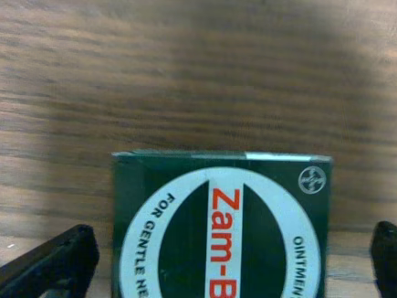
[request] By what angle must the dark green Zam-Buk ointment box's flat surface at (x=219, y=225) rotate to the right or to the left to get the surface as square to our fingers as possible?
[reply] Turn it left by 4 degrees
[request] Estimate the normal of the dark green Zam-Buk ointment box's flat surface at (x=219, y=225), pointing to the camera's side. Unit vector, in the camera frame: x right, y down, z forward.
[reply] (-0.02, 0.01, -1.00)
